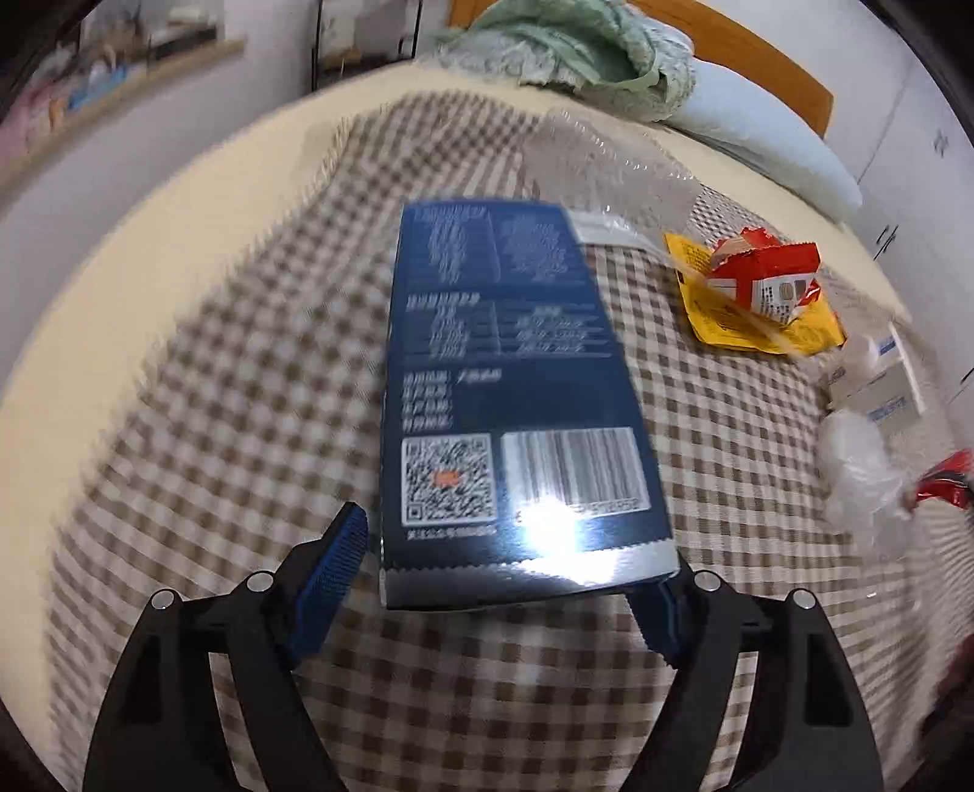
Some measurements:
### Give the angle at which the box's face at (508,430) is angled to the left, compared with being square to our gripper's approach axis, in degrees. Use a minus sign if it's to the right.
-2

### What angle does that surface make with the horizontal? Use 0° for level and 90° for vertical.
6°.

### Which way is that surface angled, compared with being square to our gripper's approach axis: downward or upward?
Upward.

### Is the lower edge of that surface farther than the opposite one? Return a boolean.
False

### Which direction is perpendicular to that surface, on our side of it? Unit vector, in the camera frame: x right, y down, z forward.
x=0.05, y=-0.52, z=-0.85

